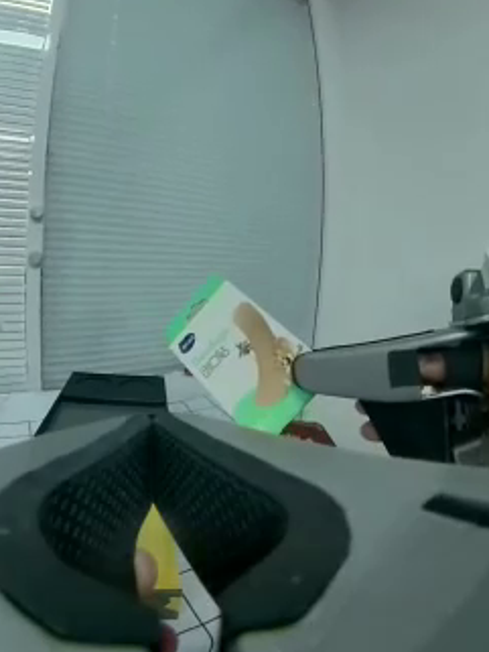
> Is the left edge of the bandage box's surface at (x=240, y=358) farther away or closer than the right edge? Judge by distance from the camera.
farther away
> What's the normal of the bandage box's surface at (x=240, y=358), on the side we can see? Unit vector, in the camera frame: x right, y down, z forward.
[-0.19, -0.22, -0.96]
